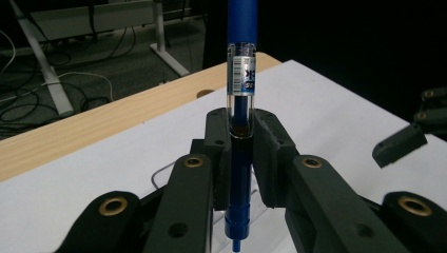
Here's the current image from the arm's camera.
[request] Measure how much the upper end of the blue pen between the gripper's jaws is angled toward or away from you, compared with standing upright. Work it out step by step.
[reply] Ends: upper (x=242, y=0); lower (x=238, y=251)
Axis, lower to upper (right, down, forward): [0.00, -0.97, -0.25]
Up: [0.11, -0.70, -0.71]
Result: away by 29 degrees
